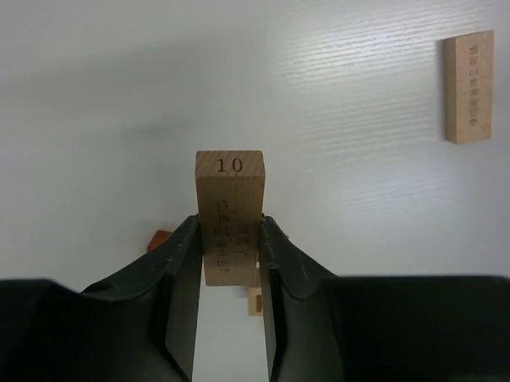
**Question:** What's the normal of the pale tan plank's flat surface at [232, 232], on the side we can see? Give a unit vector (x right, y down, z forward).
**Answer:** x=0.06, y=0.71, z=-0.71

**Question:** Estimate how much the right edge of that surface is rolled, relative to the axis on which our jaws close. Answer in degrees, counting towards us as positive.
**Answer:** -2

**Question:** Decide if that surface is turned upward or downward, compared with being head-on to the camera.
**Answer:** down

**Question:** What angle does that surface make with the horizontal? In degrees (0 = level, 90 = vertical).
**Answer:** 24°

